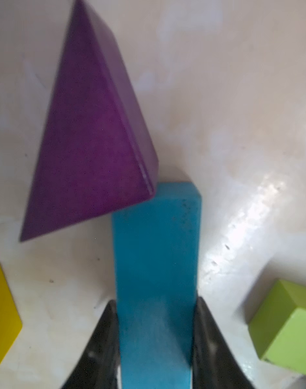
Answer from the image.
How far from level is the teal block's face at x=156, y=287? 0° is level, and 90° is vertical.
7 deg
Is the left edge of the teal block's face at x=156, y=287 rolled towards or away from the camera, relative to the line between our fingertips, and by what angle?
1 deg towards the camera
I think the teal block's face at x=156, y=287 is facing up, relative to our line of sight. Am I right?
nope
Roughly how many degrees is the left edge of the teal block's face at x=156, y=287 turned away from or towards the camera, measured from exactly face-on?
1 deg towards the camera
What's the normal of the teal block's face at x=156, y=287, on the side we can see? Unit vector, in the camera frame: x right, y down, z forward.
[0.00, 0.29, -0.96]
